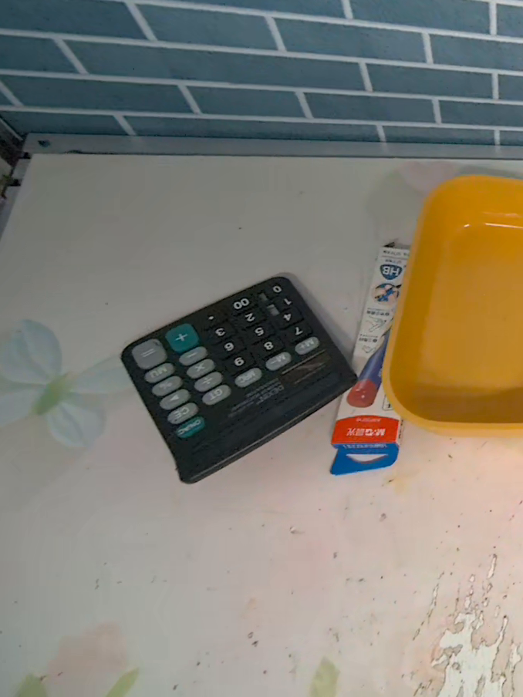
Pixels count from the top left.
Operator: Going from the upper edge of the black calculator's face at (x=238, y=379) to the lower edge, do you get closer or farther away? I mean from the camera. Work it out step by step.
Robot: Normal (right, down, forward): (-0.36, -0.51, -0.78)
Result: closer
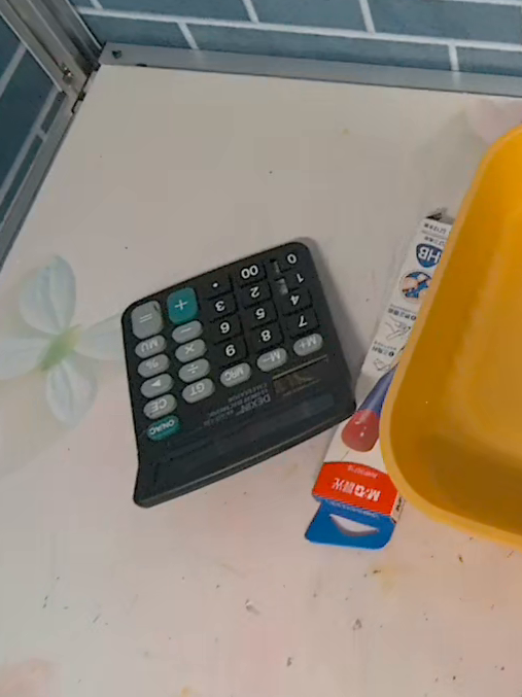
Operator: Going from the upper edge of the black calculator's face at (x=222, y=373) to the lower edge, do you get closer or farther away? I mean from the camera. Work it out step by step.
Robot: Normal (right, down, forward): (-0.37, -0.53, -0.76)
Result: closer
